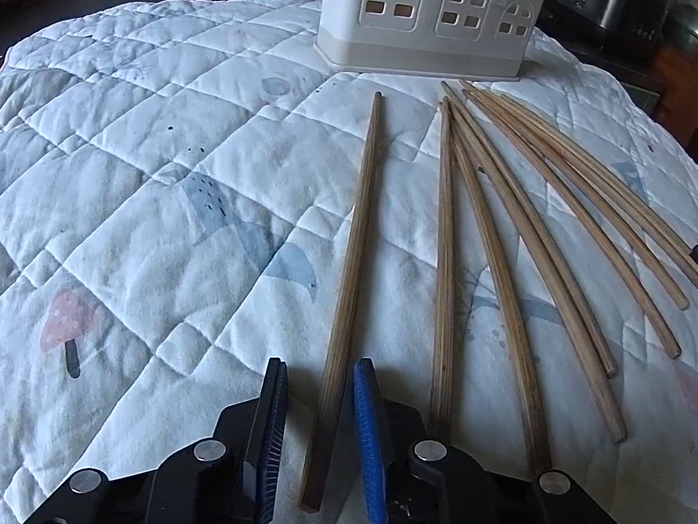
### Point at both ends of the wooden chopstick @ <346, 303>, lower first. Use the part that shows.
<308, 511> and <379, 92>

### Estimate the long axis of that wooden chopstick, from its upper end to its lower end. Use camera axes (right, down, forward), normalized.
[-0.13, 0.74, -0.66]

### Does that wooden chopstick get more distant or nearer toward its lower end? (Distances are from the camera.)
nearer

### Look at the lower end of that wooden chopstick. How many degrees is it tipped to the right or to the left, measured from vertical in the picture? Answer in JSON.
{"direction": "left", "degrees": 9}

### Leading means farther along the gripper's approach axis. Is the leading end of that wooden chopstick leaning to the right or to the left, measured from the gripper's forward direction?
right

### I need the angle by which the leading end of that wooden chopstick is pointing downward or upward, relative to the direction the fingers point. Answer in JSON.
{"direction": "up", "degrees": 35}

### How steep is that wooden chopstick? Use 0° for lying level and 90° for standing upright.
0°

